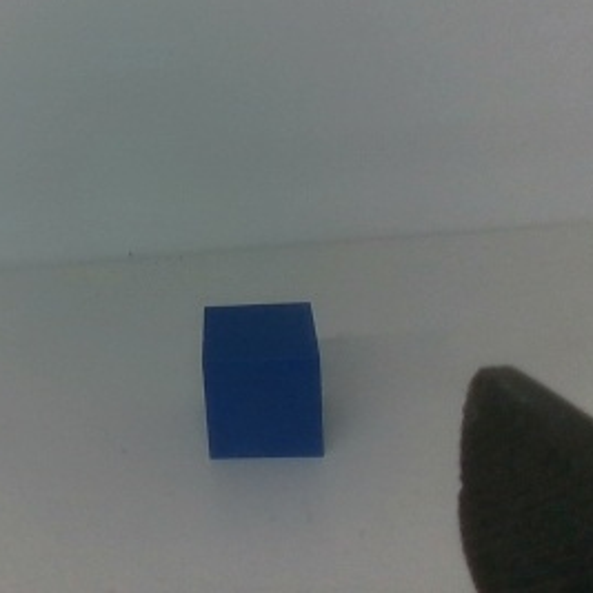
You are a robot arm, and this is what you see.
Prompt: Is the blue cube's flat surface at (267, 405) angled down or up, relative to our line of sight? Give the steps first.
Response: Normal (right, down, forward): x=0.09, y=0.48, z=-0.87
Result: down

